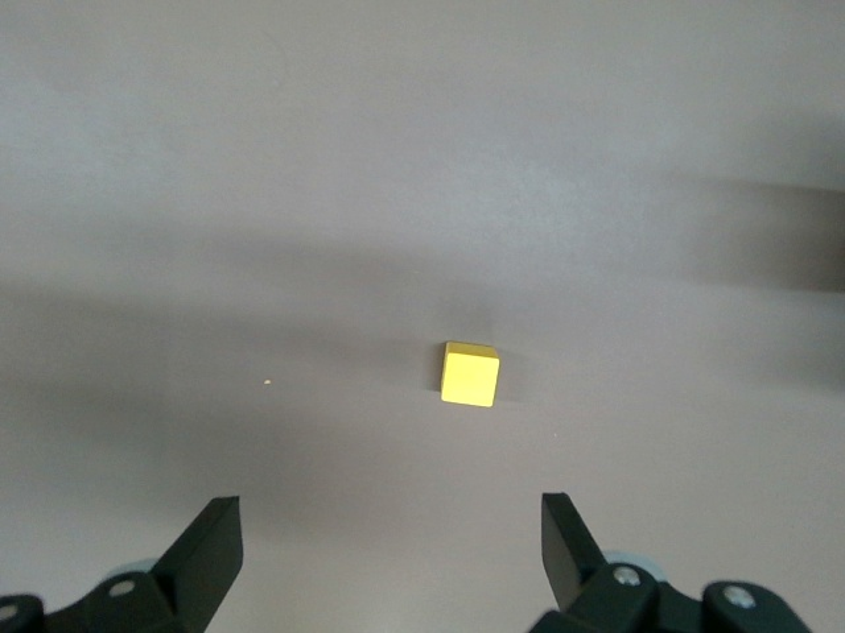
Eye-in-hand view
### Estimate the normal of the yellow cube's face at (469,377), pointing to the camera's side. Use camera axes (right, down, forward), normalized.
x=-0.09, y=0.14, z=-0.99

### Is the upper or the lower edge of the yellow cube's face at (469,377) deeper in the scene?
Lower

